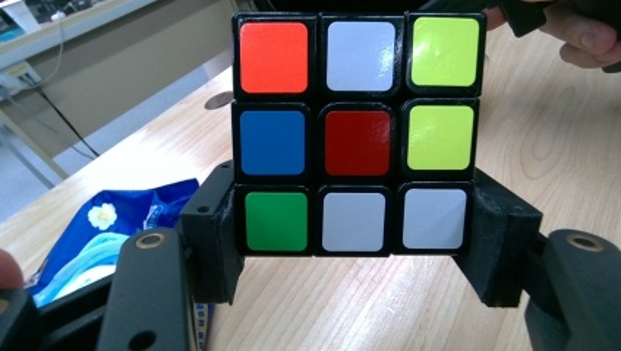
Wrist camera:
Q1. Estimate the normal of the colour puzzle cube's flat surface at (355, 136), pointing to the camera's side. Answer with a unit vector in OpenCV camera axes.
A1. (-0.02, 0.19, -0.98)

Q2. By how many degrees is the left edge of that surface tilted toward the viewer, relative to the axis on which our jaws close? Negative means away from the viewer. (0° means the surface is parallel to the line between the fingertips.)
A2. -1

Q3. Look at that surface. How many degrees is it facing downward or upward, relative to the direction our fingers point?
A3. 6° up

